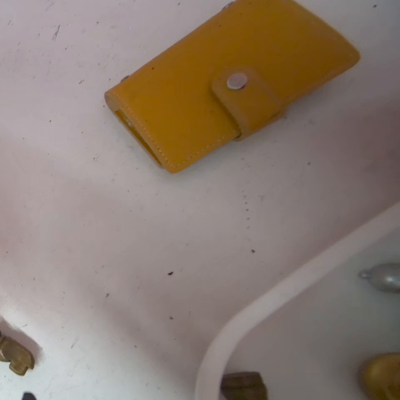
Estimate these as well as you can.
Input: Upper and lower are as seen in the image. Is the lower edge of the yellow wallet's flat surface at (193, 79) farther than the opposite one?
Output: nope
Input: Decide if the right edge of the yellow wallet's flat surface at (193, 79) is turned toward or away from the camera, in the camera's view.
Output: away
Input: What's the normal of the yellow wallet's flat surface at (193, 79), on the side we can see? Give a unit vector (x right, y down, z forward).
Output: x=0.24, y=-0.34, z=-0.91
